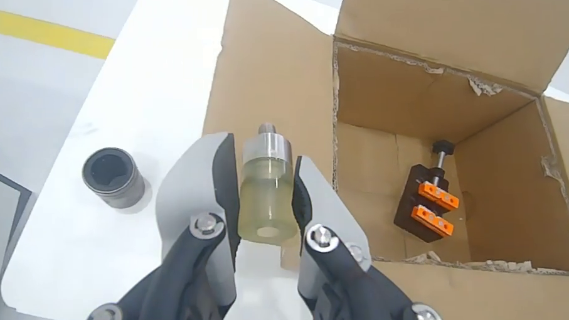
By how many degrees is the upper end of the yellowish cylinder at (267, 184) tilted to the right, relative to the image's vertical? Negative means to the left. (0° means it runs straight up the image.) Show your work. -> Ends: upper (269, 123); lower (266, 245)
Result: 1
